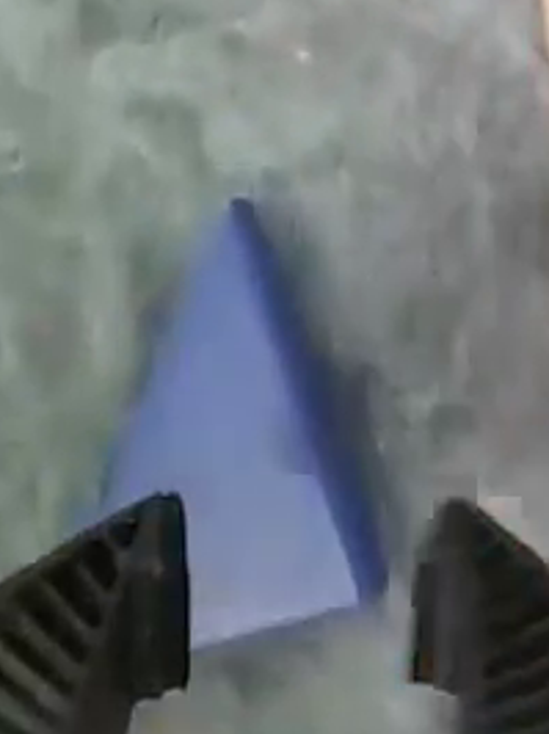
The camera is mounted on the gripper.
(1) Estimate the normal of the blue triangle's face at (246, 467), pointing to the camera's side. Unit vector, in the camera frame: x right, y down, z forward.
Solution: x=-0.39, y=0.07, z=-0.92
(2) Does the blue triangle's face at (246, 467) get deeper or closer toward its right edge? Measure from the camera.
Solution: Closer
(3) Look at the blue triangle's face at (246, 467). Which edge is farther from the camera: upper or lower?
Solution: Lower
